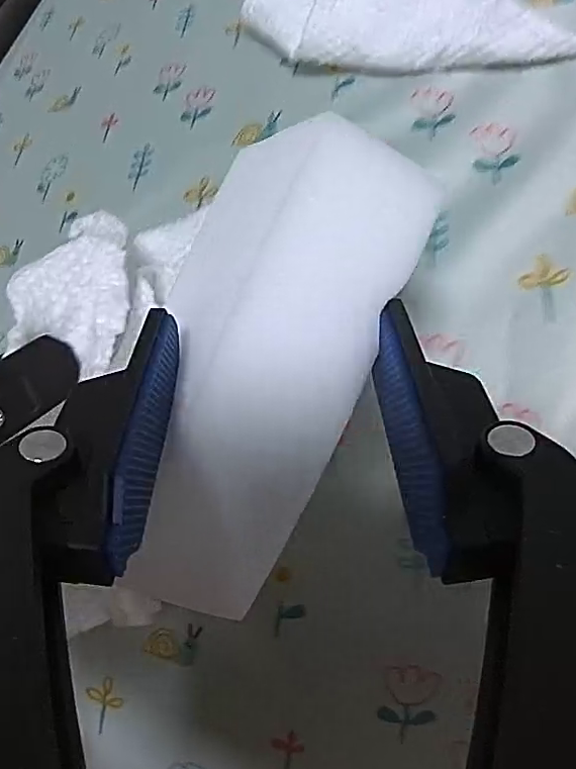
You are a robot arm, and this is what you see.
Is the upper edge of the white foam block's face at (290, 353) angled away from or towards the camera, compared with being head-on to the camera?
Towards
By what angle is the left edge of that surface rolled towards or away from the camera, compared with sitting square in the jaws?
10 deg towards
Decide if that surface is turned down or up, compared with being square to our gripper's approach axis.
Up
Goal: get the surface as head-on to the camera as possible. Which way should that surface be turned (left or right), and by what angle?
Turn it 11 deg left
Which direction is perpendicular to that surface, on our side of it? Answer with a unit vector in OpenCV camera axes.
x=0.19, y=0.21, z=-0.96
